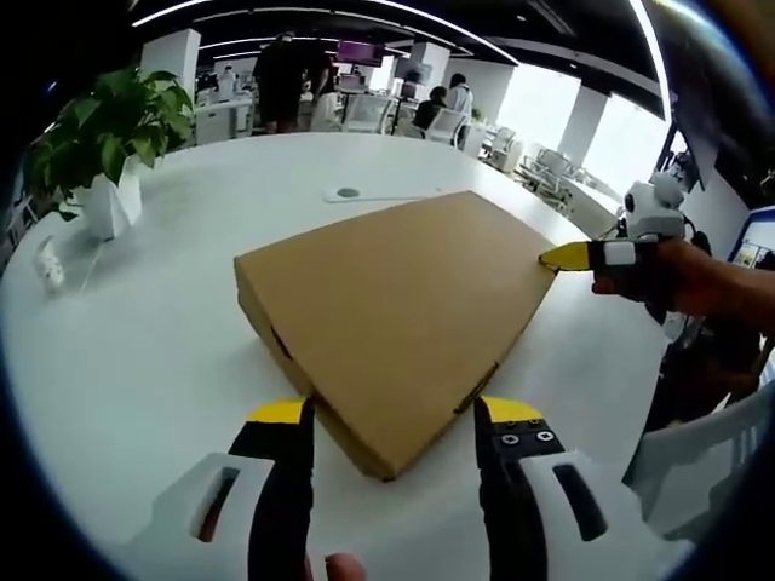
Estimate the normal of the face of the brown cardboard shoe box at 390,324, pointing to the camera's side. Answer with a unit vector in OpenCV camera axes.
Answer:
(0.20, -0.67, -0.71)
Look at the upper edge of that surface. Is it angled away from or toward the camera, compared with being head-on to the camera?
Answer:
away
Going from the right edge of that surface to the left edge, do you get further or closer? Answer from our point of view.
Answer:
closer
